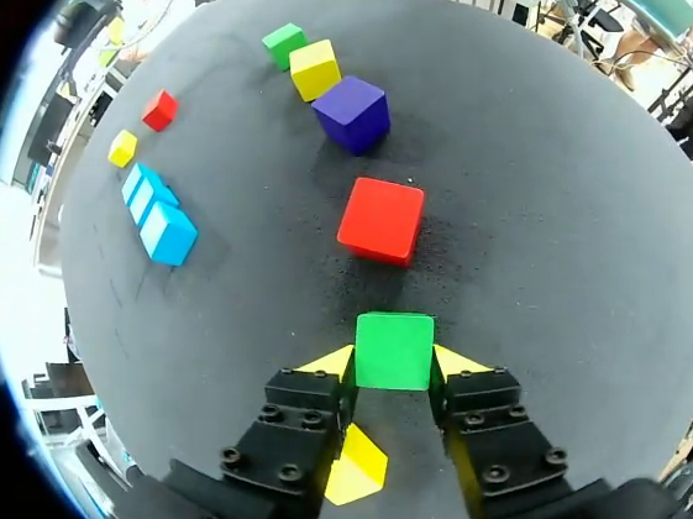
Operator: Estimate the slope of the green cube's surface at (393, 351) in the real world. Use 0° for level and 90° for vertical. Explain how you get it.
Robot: Normal (right, down, forward): [-0.20, -0.14, -0.97]
Up: [-0.25, -0.16, -0.96]
Result: 3°
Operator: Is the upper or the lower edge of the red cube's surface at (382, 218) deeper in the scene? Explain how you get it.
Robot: Normal (right, down, forward): [-0.24, -0.15, -0.96]
Result: the upper edge
